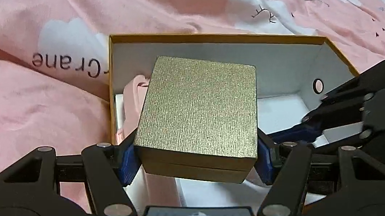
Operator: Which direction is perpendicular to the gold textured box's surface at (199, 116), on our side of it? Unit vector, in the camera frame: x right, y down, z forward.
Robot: [0.03, -0.55, -0.83]
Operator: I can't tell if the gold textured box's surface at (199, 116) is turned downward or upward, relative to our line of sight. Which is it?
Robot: upward
